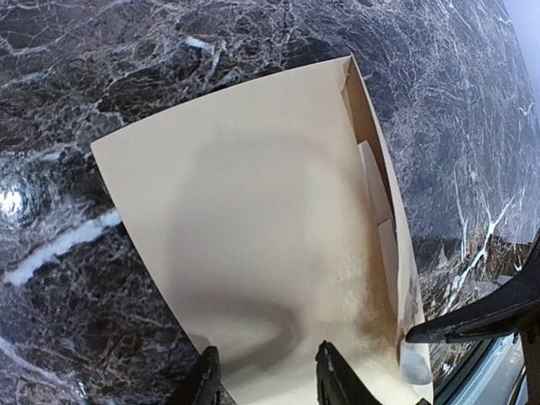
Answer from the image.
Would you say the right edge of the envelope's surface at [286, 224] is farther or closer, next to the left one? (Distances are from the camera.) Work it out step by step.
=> Normal (right, down, forward): x=0.45, y=-0.01, z=-0.89
Result: farther
